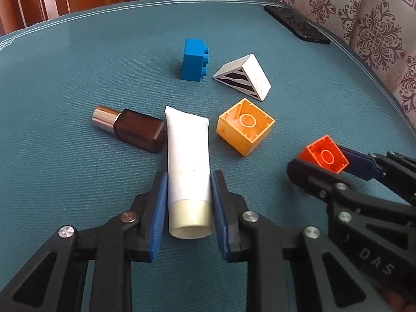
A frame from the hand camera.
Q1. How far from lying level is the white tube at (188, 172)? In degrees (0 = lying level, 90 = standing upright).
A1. 5 degrees.

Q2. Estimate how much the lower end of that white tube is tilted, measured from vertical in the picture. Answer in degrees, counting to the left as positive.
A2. -3

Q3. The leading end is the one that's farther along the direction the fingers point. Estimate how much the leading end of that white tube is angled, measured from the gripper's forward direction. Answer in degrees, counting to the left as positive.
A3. 3

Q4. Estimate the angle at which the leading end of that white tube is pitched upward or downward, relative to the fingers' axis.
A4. 30 degrees up.

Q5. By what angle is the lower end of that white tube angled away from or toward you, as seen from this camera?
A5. 36 degrees toward.

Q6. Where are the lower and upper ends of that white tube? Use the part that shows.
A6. (192, 239) and (184, 105)

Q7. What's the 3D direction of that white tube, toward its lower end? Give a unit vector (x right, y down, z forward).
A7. x=0.11, y=0.80, z=-0.59

